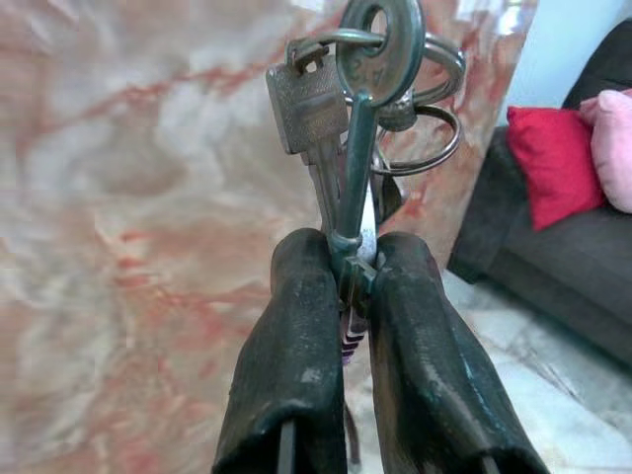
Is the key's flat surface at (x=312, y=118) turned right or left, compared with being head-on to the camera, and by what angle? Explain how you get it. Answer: Normal (right, down, forward): (-0.12, 0.20, -0.97)
Result: 7 deg left
